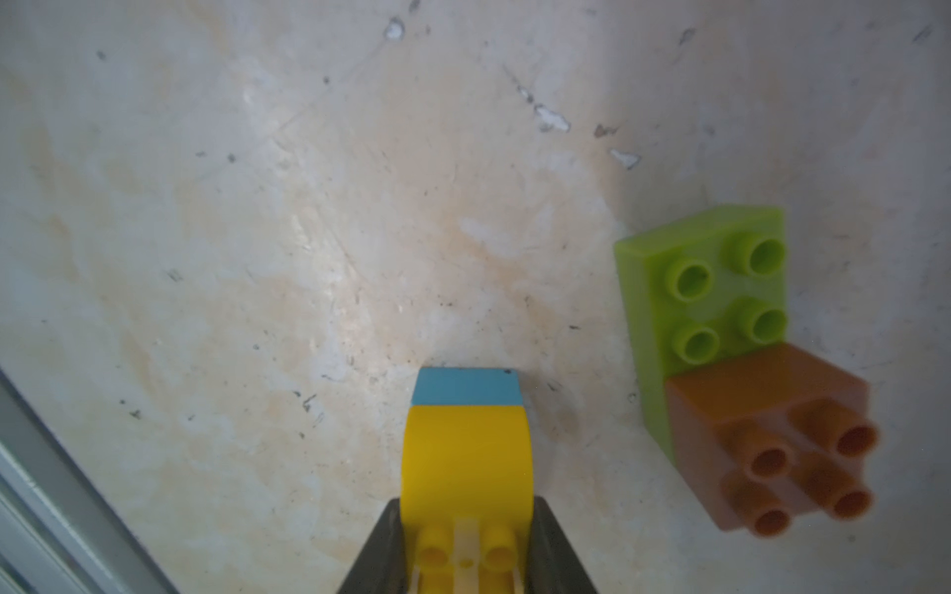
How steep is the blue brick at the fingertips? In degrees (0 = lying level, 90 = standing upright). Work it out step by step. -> Ends: right (522, 387); left (411, 386)
Axis, left to right (right, down, forward): [1.00, 0.01, 0.04]
Up: [0.00, 0.31, -0.95]
Result: 2 degrees
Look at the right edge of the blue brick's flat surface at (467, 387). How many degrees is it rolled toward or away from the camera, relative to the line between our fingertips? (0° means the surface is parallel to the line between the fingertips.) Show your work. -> Normal (right, down, forward): [0.02, -0.96, -0.26]
Line between the fingertips: [1.00, 0.01, 0.01]
Result: away by 1 degree
